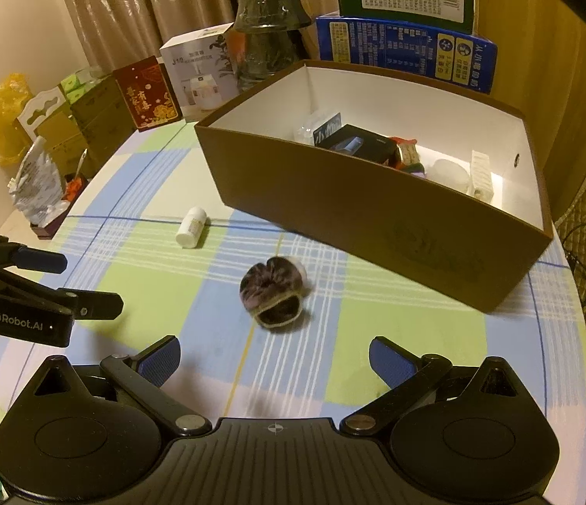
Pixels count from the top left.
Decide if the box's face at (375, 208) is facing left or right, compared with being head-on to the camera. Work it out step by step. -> Normal (right, down, forward): (-0.52, 0.72, -0.46)
Result: Left
